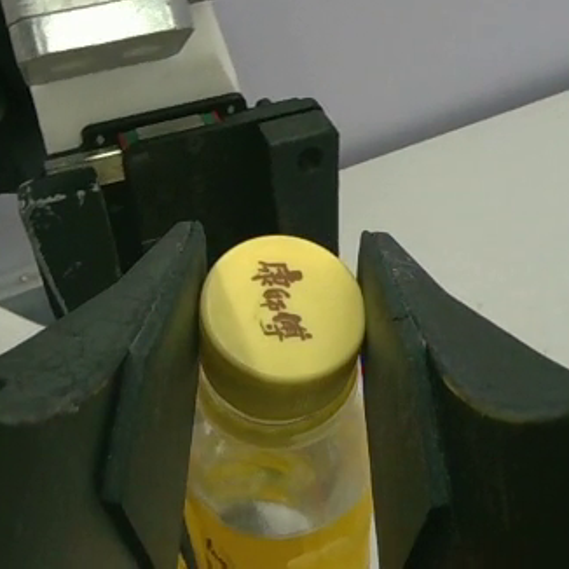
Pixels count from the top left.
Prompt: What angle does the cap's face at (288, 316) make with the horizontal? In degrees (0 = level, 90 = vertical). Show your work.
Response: Normal (right, down, forward): x=0.09, y=-0.59, z=-0.81
Up: x=-0.17, y=-0.60, z=-0.78
Result: 15 deg

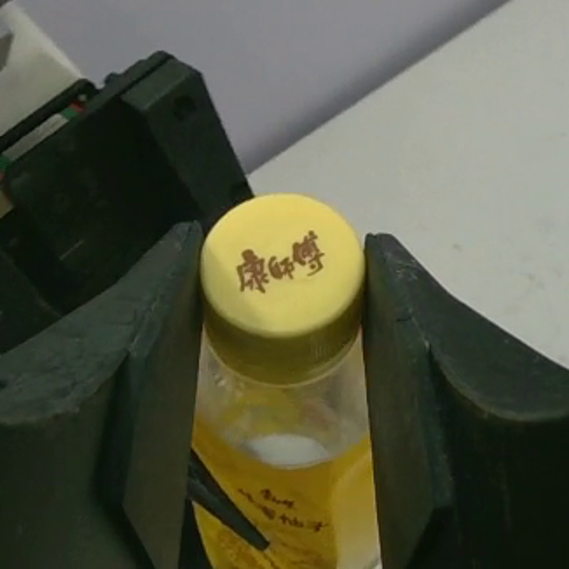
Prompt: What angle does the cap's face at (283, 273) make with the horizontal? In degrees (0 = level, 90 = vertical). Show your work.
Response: Normal (right, down, forward): x=-0.08, y=-0.37, z=-0.93
Up: x=-0.33, y=-0.52, z=-0.78
Result: 19 deg

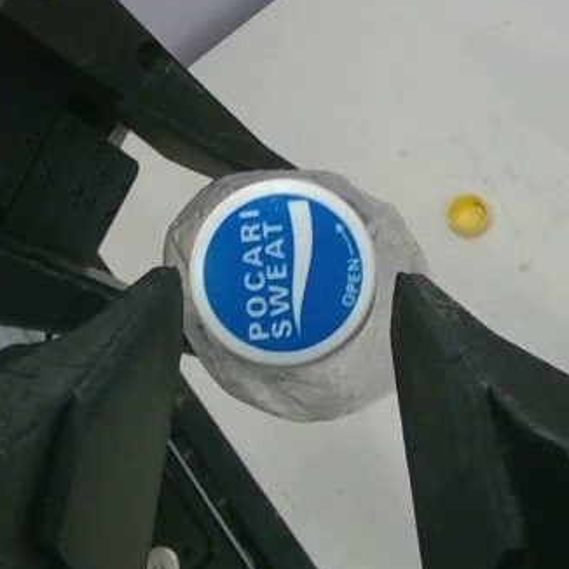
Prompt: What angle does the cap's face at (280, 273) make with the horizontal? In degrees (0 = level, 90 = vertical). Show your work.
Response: Normal (right, down, forward): x=-0.09, y=-0.04, z=-1.00
Up: x=-0.29, y=-0.38, z=-0.88
Result: 24 deg

